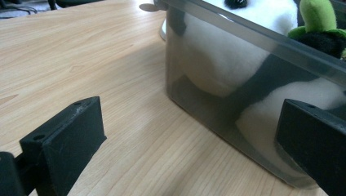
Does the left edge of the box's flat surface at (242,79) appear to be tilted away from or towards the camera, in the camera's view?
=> Away from the camera.
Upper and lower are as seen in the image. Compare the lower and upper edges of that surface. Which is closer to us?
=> The upper edge.
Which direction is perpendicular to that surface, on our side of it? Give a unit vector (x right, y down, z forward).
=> [-0.64, 0.51, -0.57]
